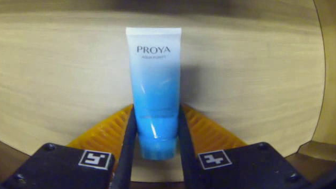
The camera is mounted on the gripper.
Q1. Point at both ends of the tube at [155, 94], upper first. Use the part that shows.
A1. [154, 26] and [158, 160]

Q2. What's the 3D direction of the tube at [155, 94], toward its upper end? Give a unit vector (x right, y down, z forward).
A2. [-0.01, -0.93, -0.38]

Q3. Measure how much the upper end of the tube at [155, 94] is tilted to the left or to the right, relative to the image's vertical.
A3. to the left by 2 degrees

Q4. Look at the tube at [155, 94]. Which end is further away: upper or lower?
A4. the lower end

